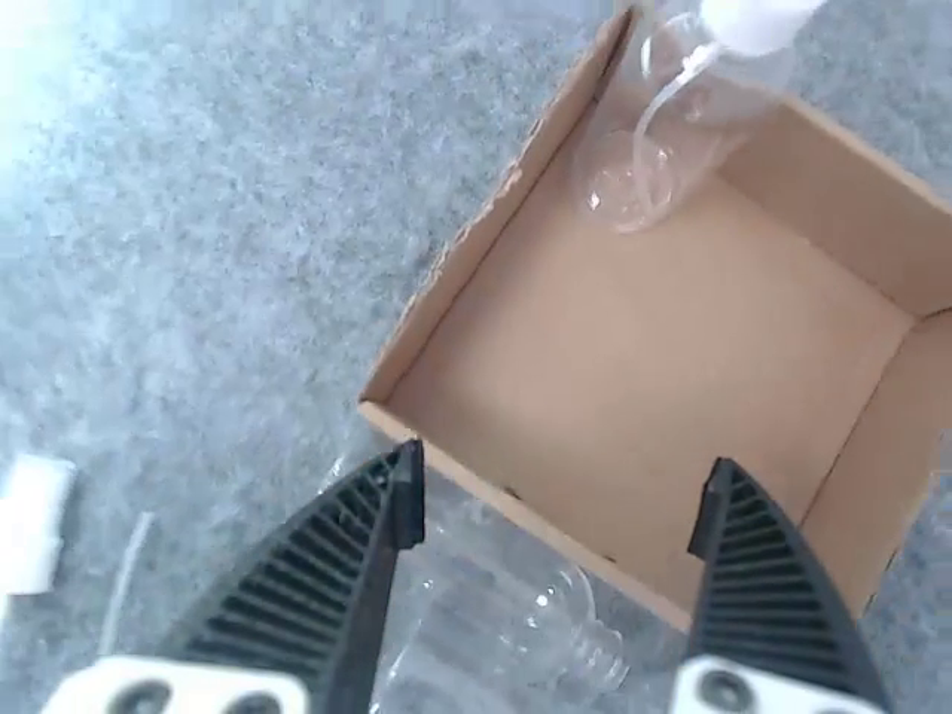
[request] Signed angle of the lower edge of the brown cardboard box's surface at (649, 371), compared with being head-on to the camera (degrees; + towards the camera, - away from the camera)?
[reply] 4
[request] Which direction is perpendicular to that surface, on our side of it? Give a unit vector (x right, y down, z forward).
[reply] (0.05, -0.09, -0.99)
